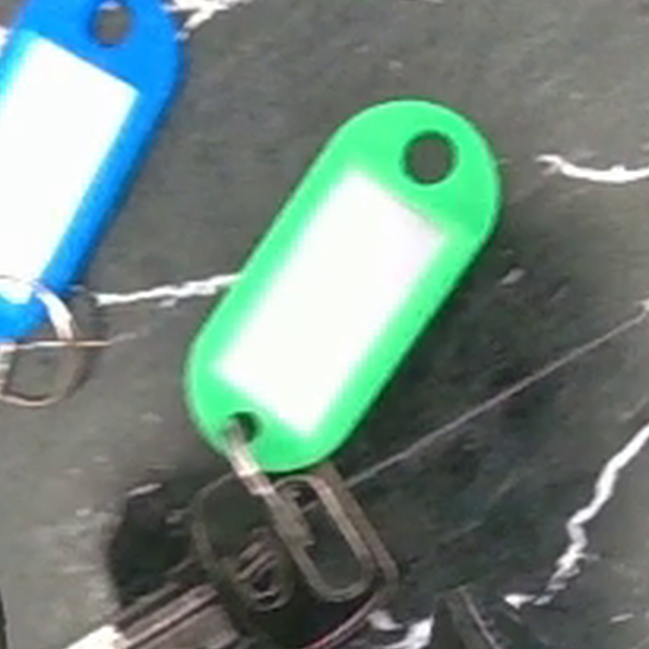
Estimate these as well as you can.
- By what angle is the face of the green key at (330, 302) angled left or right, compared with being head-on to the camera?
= left by 9 deg
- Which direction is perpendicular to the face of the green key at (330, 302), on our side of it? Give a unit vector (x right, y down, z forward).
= [-0.15, -0.02, -0.99]
